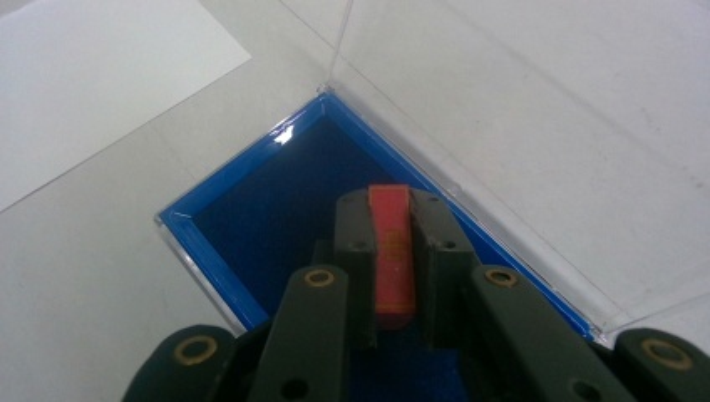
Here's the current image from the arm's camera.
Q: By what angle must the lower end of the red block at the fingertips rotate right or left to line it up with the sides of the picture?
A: Turn it left by 3 degrees
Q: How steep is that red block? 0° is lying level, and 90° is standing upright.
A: 9 degrees
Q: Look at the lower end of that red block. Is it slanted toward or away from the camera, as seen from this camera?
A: Toward
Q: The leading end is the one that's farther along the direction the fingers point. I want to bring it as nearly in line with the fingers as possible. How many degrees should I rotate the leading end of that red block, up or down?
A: Turn it down by 41 degrees
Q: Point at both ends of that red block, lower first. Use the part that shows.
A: [397, 329] and [391, 185]
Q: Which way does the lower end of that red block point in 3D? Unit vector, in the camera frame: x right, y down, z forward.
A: (-0.01, 0.86, -0.51)
